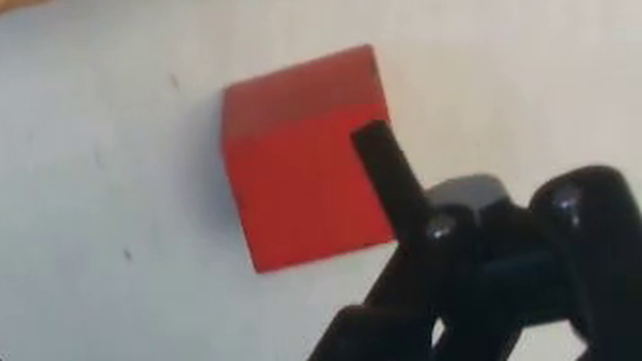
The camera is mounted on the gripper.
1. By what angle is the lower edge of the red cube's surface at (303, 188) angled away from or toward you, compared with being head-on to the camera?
25° away from me
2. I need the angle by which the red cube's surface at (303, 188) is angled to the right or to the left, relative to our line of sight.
2° to the right
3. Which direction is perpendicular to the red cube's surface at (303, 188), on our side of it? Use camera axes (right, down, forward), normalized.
(0.04, 0.42, -0.91)
